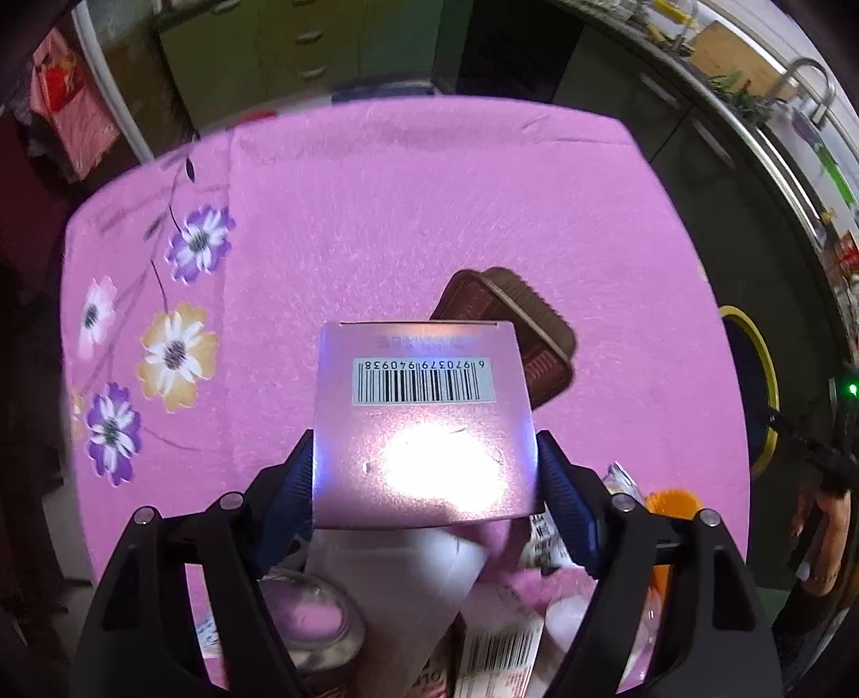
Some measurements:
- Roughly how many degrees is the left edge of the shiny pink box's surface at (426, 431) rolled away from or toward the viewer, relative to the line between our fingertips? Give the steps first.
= Normal (right, down, forward): [0.16, -0.45, -0.88]
Line between the fingertips: [1.00, 0.01, 0.02]
Result: 8° toward the viewer
